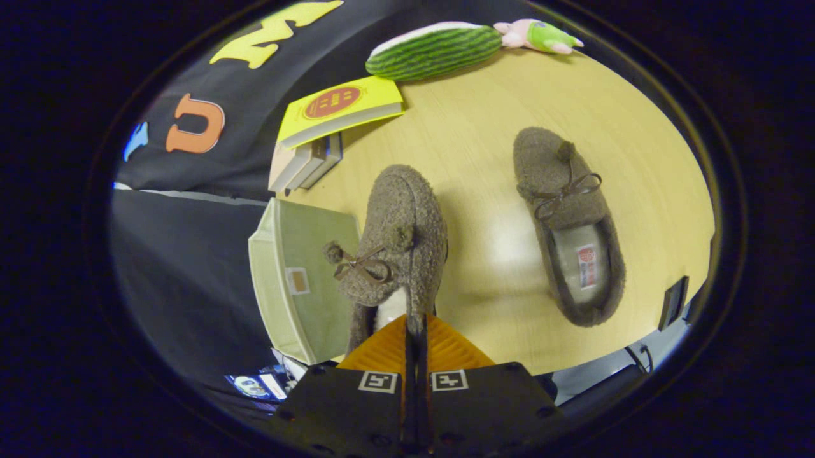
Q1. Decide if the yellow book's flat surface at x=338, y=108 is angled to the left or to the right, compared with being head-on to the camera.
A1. left

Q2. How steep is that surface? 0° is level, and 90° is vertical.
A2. 32°

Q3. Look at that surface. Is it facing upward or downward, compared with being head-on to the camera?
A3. up

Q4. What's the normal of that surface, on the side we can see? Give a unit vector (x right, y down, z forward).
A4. [-0.07, -0.22, -0.97]

